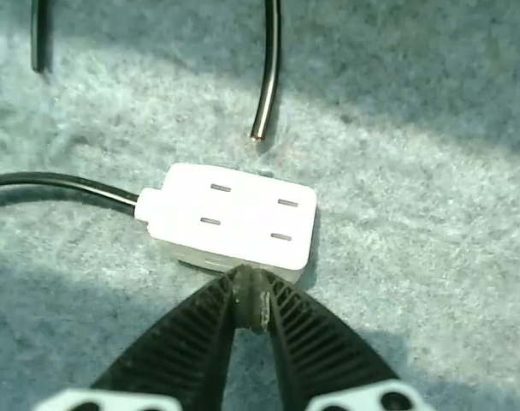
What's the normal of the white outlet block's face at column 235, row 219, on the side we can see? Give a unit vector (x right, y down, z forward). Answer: x=-0.01, y=-0.14, z=-0.99
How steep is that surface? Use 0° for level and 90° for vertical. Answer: 15°.
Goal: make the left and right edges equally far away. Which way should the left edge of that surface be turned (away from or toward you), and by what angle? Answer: Turn it 4° toward me.
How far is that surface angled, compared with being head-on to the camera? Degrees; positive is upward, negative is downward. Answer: 6
